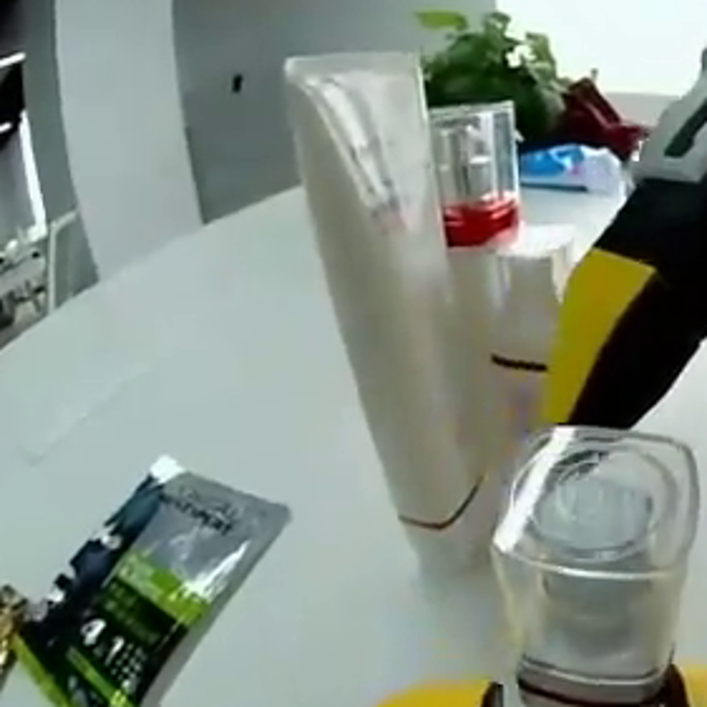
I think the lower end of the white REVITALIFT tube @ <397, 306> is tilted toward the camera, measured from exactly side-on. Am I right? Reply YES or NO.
NO
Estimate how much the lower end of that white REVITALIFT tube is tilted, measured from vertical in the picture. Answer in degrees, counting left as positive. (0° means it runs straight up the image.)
-12
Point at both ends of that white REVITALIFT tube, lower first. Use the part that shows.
<465, 567> and <355, 44>
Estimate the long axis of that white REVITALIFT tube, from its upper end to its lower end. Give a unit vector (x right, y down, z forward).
[0.26, 0.89, 0.38]
